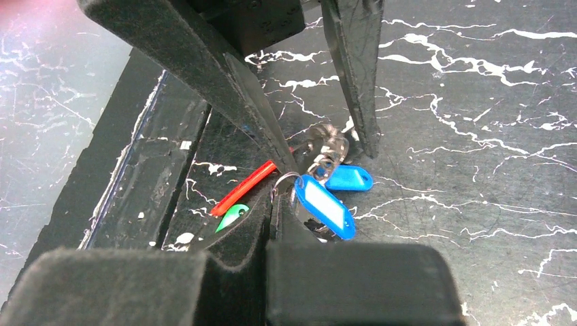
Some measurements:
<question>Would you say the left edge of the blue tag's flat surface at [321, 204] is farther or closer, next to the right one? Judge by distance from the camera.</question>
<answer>closer</answer>
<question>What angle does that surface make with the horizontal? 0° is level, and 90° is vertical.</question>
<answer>53 degrees</answer>
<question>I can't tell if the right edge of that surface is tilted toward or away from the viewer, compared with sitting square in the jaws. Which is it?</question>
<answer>away</answer>
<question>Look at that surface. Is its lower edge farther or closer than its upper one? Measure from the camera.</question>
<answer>closer</answer>
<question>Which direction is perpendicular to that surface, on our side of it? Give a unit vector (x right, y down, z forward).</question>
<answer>x=0.65, y=-0.44, z=-0.62</answer>
